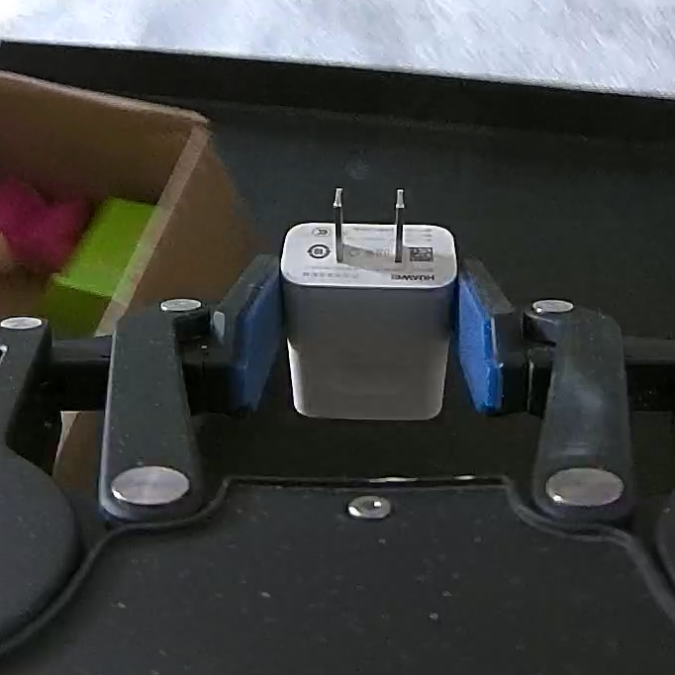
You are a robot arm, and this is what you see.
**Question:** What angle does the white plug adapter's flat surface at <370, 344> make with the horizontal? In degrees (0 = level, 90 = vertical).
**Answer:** 68°

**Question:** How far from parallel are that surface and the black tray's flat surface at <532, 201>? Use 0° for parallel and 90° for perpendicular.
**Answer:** 64°

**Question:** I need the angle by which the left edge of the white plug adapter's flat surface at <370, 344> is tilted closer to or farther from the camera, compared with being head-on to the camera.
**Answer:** 1° farther from the camera

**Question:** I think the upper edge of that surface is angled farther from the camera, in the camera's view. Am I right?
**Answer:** no

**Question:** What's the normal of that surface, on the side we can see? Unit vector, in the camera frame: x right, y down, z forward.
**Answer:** x=-0.06, y=0.63, z=-0.77

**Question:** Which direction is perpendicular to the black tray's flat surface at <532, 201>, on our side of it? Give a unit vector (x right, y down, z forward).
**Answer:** x=-0.11, y=-0.41, z=-0.90

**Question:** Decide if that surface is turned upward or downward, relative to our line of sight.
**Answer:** upward

